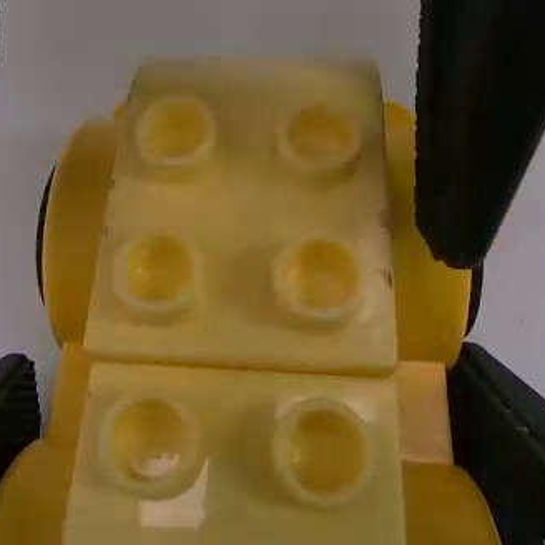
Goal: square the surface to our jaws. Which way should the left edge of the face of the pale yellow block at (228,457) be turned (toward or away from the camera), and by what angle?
turn it toward the camera by 1°
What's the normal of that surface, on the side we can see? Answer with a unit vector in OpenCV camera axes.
x=0.03, y=-0.26, z=-0.97
